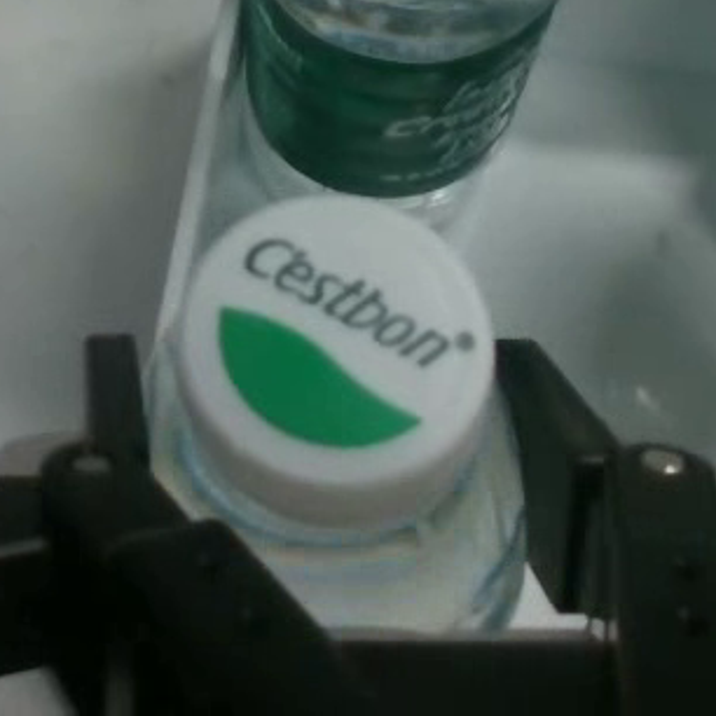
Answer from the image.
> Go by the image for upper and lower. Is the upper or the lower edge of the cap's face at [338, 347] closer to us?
lower
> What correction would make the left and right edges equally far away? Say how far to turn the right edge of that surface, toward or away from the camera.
turn it toward the camera by 1 degree
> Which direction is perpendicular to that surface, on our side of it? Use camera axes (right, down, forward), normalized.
(0.03, -0.48, -0.88)
